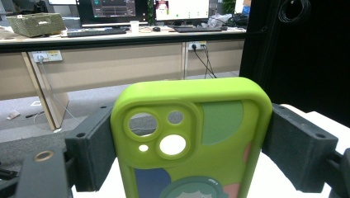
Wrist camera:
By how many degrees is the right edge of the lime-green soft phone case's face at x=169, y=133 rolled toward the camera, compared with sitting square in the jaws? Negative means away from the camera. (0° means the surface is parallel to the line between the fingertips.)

-5

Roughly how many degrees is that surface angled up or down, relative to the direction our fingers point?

Down by 4 deg.

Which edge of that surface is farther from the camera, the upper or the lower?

Lower.

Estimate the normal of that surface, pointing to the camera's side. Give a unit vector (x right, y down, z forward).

(0.10, 0.37, -0.92)

